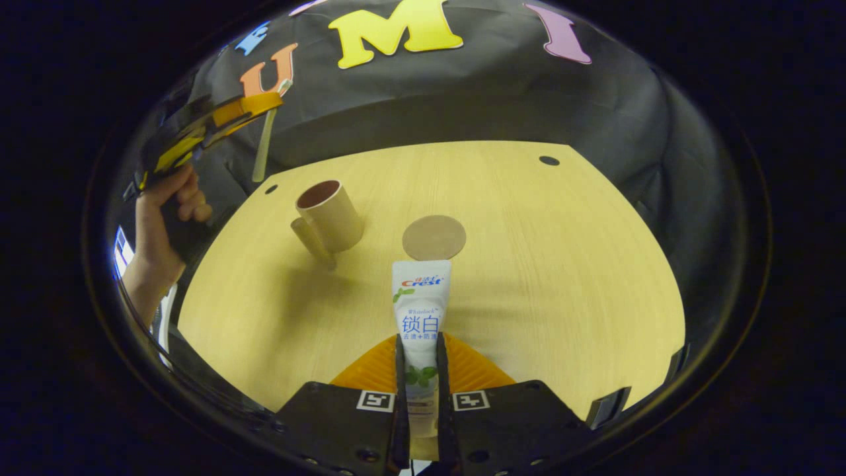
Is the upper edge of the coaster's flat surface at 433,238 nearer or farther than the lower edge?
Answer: Farther
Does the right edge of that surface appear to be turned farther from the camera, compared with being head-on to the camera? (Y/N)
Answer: N
